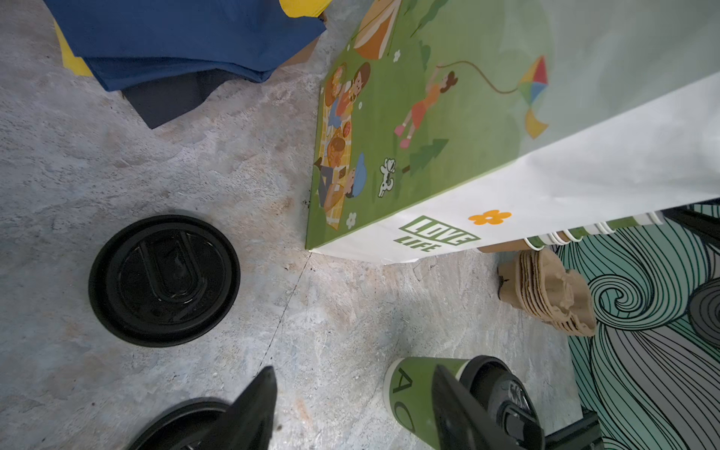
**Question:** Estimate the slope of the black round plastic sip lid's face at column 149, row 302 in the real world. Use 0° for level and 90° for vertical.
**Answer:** 4°

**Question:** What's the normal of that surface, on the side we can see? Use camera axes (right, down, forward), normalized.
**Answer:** (0.62, -0.25, -0.75)

